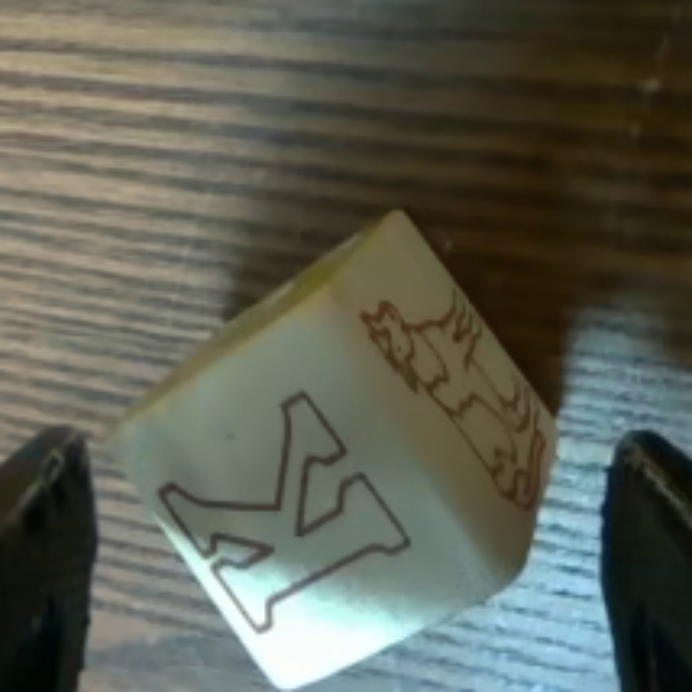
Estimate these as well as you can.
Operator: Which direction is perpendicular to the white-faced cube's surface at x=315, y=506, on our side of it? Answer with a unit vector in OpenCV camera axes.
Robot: (-0.23, 0.28, -0.93)
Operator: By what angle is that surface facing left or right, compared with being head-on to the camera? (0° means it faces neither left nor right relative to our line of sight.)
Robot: left by 16 degrees
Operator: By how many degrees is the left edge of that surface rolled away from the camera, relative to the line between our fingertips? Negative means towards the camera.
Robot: 13
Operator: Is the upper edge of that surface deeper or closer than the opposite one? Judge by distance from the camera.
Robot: closer
